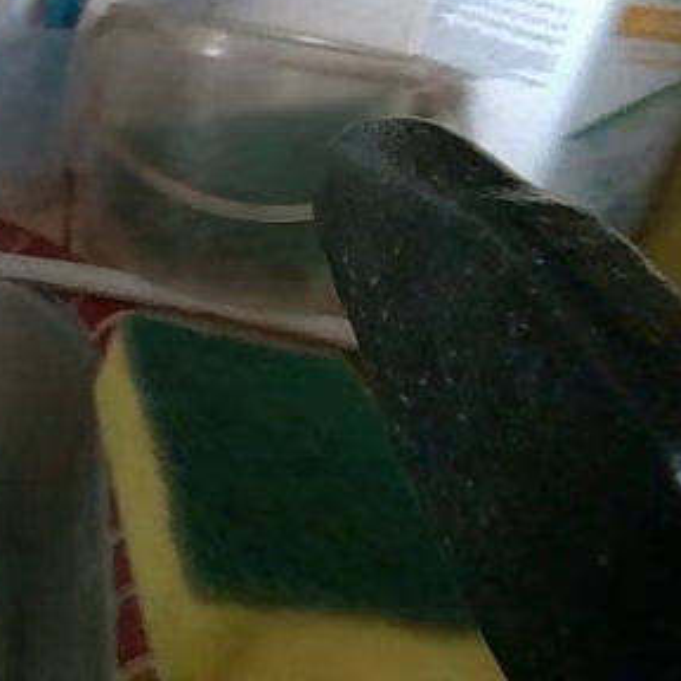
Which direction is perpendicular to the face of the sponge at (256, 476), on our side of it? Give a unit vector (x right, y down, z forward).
[0.30, -0.83, -0.46]
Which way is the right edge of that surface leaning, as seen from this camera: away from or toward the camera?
away from the camera
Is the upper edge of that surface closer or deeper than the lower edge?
deeper
